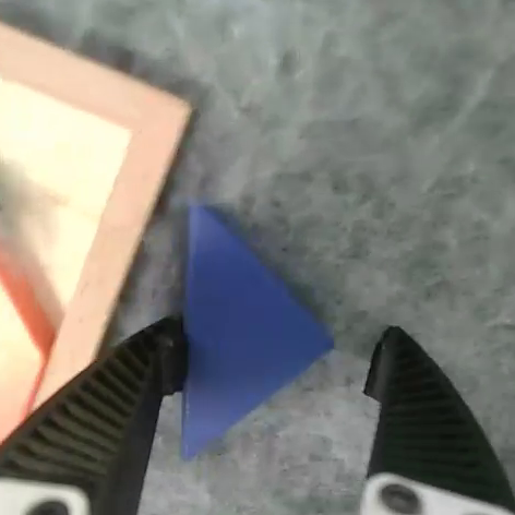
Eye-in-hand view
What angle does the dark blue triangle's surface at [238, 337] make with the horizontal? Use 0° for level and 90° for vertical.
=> 3°
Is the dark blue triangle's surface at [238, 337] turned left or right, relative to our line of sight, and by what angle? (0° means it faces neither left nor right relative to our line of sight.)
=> 1° right
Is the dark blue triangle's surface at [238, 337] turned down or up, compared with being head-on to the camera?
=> Down
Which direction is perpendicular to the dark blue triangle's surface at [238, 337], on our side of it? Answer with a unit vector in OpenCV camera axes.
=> (0.05, 0.23, -0.97)
